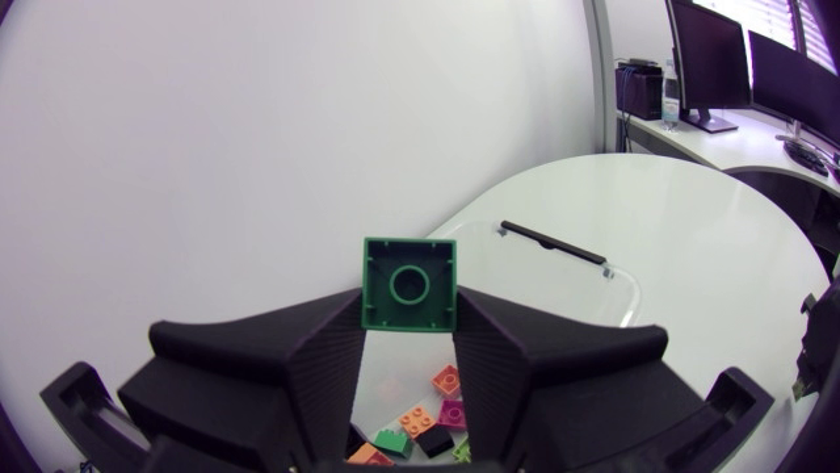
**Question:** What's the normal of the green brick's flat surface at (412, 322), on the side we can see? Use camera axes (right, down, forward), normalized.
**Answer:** (0.02, -0.20, -0.98)

